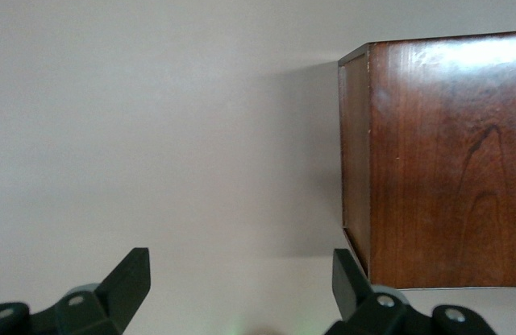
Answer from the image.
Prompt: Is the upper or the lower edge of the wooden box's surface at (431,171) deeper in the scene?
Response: lower

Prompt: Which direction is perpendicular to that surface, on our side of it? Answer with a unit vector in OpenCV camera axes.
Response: x=-0.07, y=0.22, z=-0.97

